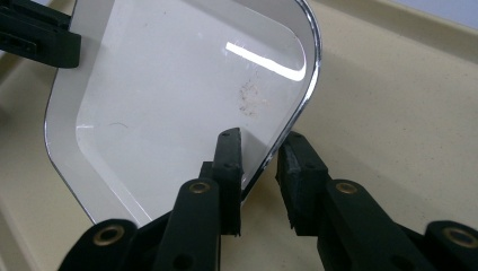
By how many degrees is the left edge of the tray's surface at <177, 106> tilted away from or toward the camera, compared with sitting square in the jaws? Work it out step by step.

Normal (right, down, forward): [-0.33, -0.15, -0.93]
Line between the fingertips: [1.00, 0.01, 0.01]
Result: Away from the camera by 20°.

